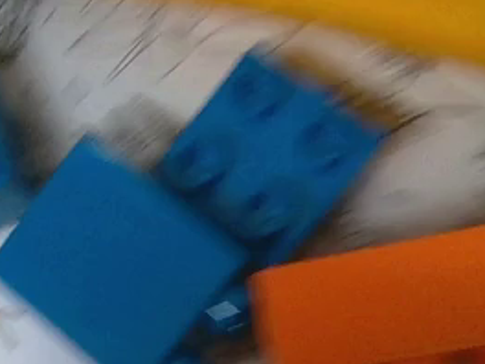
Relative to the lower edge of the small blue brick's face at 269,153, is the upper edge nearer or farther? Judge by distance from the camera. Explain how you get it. Normal (right, down, forward): [-0.09, -0.33, -0.94]
Result: Farther
